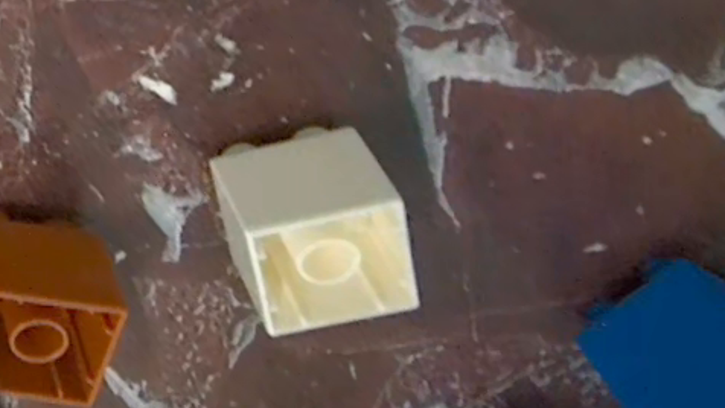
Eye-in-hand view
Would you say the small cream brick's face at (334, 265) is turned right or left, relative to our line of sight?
Right
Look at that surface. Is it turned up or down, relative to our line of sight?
Down
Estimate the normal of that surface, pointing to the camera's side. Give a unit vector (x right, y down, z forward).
(0.34, 0.68, -0.65)
